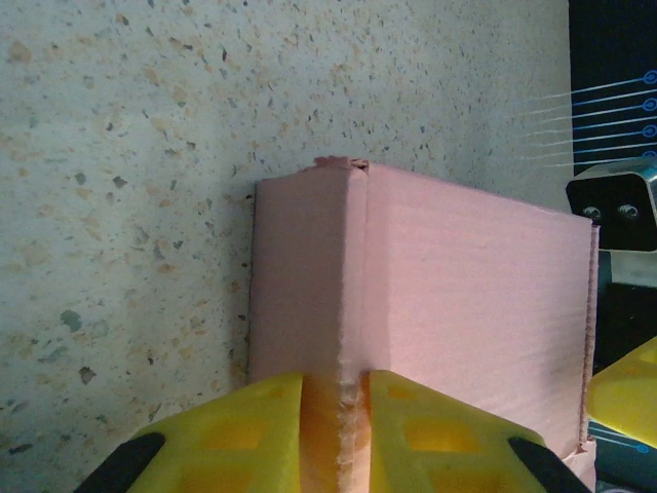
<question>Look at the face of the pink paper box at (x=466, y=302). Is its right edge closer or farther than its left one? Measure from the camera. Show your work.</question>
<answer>Normal (right, down, forward): [0.64, 0.02, -0.77]
Result: Farther.</answer>
